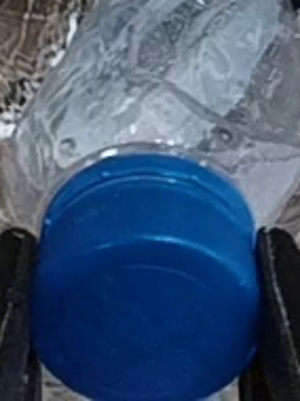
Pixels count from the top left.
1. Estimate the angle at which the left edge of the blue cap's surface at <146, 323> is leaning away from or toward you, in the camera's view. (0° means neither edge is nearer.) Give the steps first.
Normal (right, down, forward): x=-0.02, y=0.40, z=-0.92
Result: 2 degrees away from me
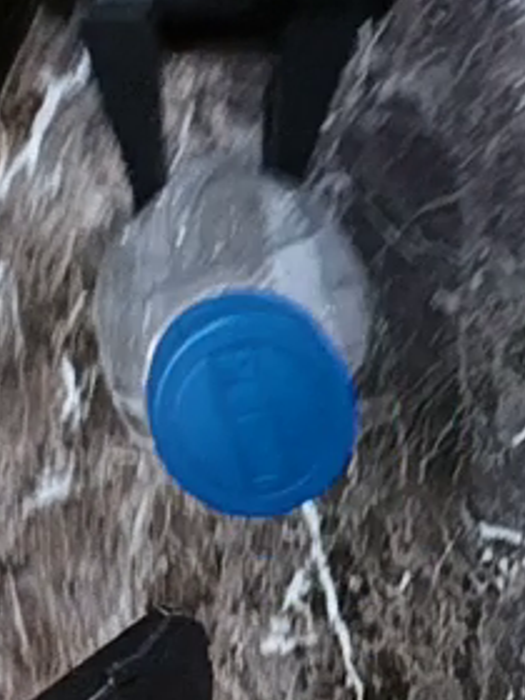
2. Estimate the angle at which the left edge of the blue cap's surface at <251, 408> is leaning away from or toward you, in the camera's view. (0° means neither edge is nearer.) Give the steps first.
Normal (right, down, forward): x=0.17, y=0.25, z=-0.95
Result: 9 degrees toward me
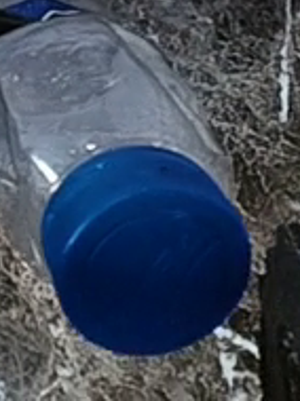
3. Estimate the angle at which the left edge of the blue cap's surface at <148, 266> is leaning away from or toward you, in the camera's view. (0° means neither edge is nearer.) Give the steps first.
Normal (right, down, forward): x=0.23, y=0.38, z=-0.90
Result: 15 degrees toward me
